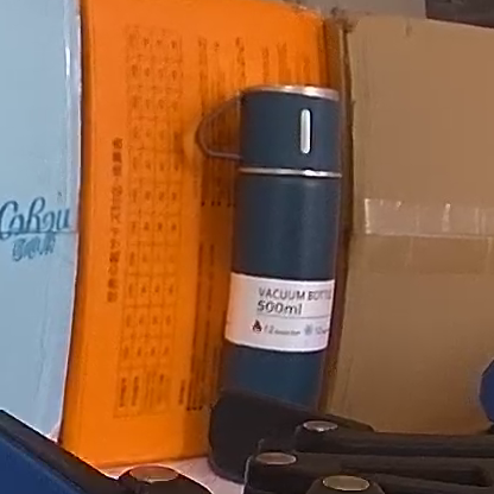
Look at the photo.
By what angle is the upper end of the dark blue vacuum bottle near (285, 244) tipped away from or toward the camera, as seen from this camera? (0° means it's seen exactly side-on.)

Toward by 3 deg.

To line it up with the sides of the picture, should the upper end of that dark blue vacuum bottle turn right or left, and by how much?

Turn it left by 3 deg.

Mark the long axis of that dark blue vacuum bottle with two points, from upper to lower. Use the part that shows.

(287, 85) and (271, 401)

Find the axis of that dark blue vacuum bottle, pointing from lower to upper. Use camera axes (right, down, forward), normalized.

x=0.05, y=-1.00, z=-0.06

